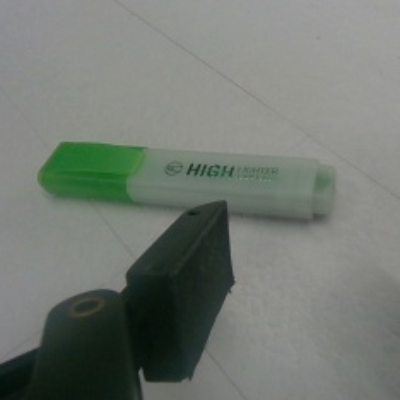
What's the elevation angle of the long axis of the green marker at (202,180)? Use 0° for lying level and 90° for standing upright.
1°

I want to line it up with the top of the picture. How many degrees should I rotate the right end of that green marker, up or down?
Turn it up by 5°

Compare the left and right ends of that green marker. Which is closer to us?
The right end

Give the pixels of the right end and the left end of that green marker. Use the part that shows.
(334,192) and (38,166)

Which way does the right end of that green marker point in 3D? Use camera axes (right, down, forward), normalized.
[0.91, 0.09, -0.40]

